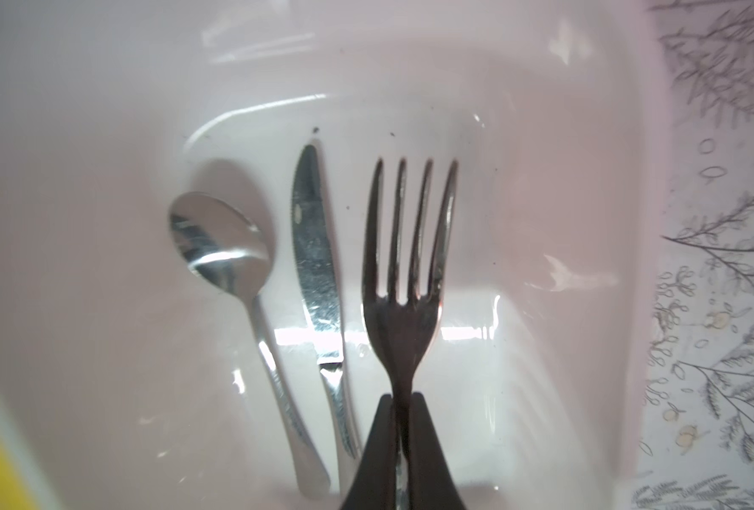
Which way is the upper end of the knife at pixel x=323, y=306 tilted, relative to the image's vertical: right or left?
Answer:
Left.
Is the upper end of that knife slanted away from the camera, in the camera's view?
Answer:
No.
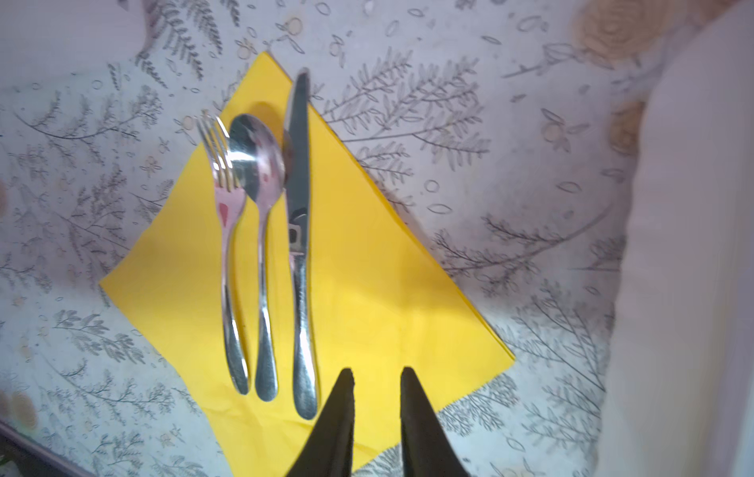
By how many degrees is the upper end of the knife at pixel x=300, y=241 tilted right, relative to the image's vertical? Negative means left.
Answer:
-1
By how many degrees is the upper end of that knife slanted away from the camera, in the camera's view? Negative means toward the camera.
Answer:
-12
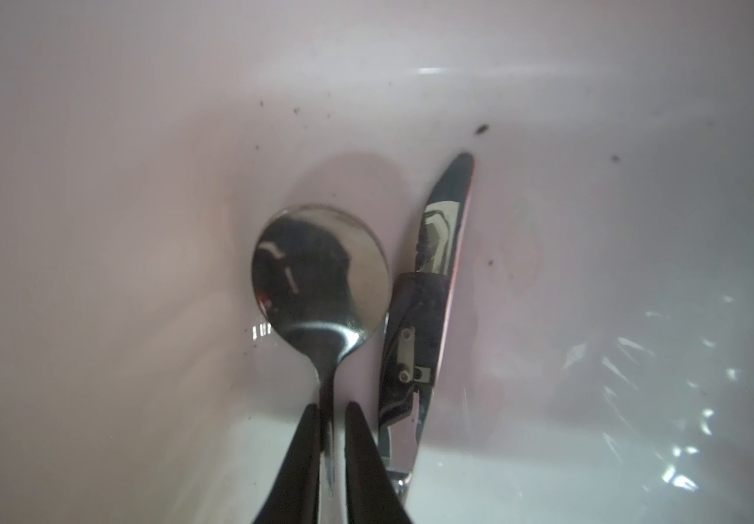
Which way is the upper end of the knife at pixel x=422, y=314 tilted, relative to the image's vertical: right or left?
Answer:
Right.
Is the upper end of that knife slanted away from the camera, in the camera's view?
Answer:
No.
